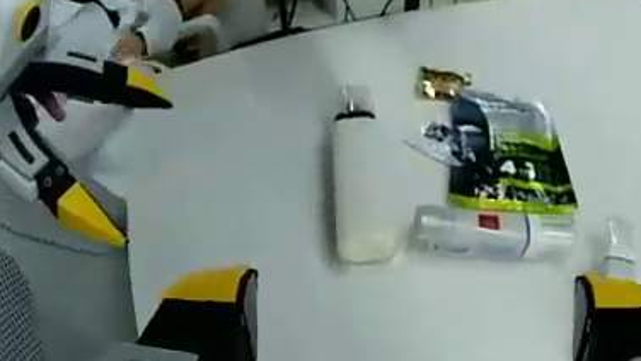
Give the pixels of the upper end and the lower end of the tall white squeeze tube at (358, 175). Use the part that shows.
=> (353, 87) and (365, 262)
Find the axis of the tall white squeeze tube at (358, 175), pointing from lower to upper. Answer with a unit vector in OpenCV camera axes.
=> (0.03, -0.78, 0.62)
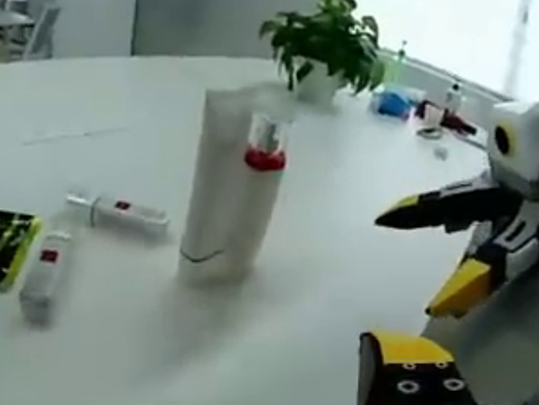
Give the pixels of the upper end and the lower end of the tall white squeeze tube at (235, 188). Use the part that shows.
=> (247, 88) and (218, 287)
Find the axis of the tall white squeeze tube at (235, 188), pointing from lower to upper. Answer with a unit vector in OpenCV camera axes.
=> (0.17, -0.86, -0.48)
